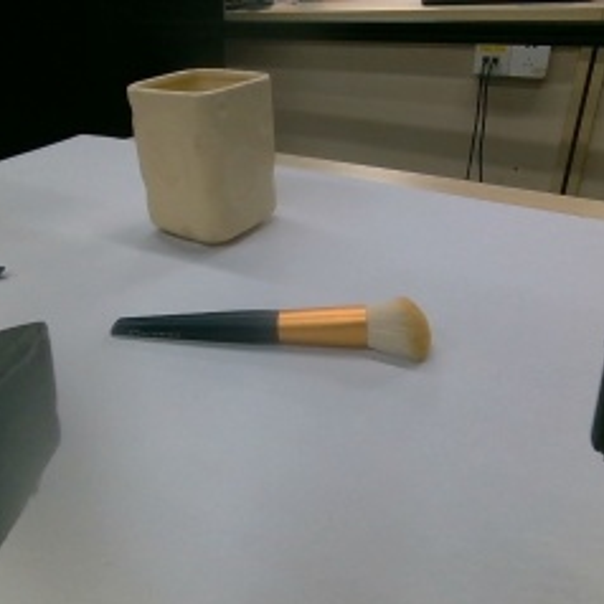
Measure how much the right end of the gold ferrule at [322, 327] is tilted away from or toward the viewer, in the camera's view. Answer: toward by 6 degrees
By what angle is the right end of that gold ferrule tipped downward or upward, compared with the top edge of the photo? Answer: 0 degrees
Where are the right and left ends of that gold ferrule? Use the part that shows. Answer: [366, 327] and [277, 327]
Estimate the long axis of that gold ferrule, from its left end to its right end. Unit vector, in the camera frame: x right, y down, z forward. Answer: (0.99, -0.01, -0.13)
